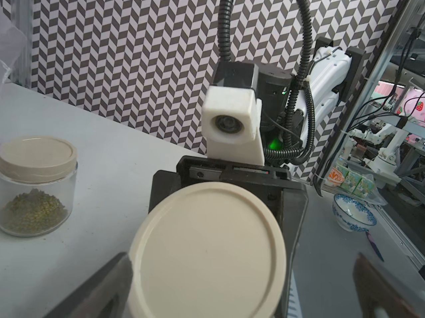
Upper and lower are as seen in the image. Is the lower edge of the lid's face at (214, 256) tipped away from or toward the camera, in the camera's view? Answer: toward the camera
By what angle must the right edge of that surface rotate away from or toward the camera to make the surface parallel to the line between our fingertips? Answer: turn it toward the camera by 3°
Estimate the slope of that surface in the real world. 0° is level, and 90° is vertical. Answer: 25°
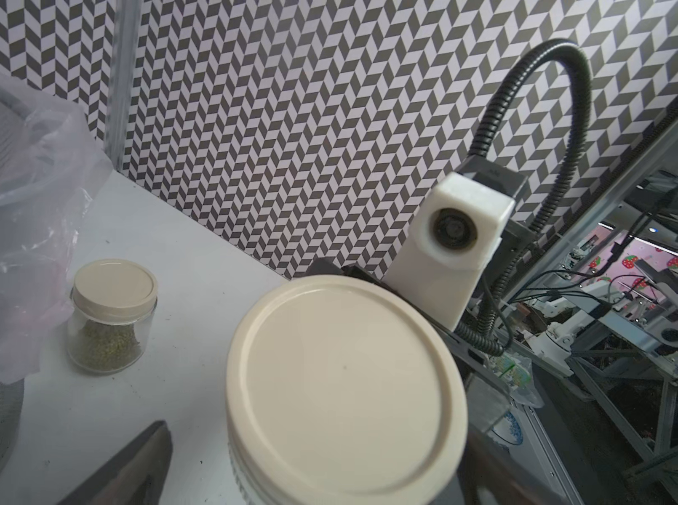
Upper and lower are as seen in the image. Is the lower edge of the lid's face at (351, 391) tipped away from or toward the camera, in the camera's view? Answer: toward the camera
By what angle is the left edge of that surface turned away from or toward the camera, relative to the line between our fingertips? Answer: toward the camera by 7°
